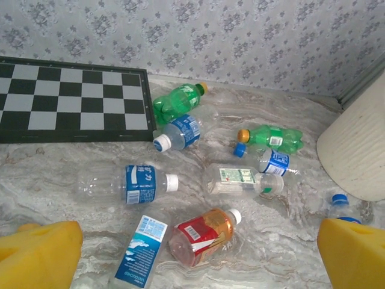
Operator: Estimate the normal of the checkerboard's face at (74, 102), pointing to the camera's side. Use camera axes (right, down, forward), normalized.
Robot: x=0.29, y=-0.56, z=-0.78
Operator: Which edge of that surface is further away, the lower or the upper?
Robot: upper
